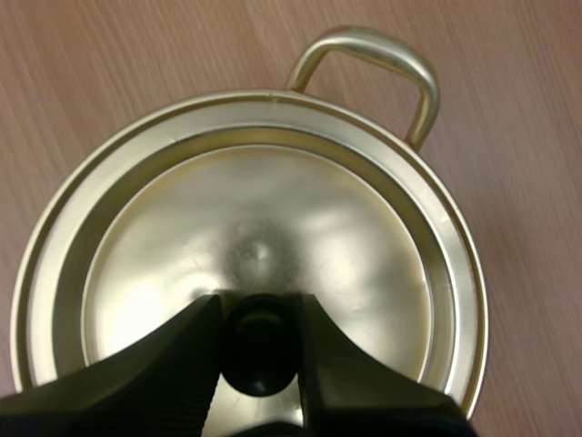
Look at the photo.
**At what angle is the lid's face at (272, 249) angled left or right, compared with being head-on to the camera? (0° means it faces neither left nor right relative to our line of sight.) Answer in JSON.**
{"direction": "left", "degrees": 3}

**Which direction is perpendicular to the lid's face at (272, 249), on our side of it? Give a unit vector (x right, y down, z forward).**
x=0.00, y=0.05, z=-1.00

